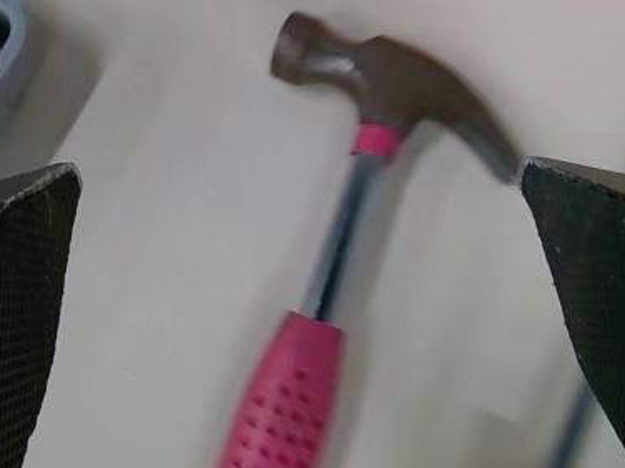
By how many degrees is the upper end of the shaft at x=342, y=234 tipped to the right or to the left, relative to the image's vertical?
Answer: right by 19°
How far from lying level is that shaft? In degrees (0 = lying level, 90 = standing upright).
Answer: 8°
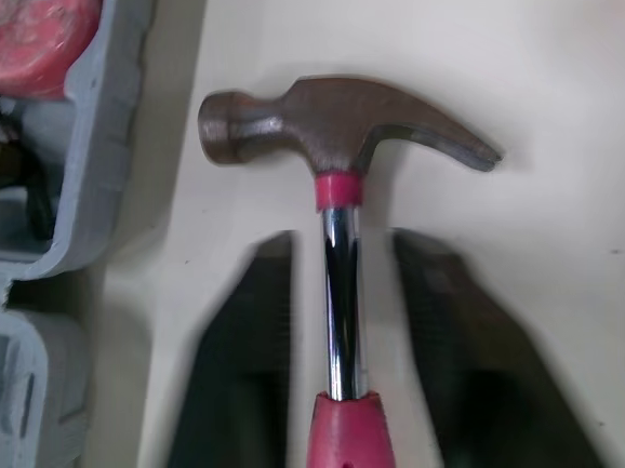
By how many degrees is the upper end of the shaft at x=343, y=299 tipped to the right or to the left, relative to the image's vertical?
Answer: left by 2°
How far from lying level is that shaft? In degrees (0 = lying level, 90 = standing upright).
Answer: 0°
